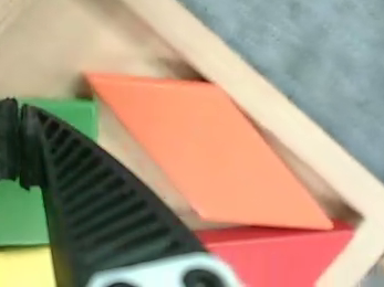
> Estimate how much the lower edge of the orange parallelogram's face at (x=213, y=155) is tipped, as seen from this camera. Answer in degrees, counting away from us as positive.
15
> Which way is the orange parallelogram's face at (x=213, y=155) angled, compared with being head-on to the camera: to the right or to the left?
right
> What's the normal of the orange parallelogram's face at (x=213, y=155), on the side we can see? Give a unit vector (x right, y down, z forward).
[0.34, 0.23, -0.91]
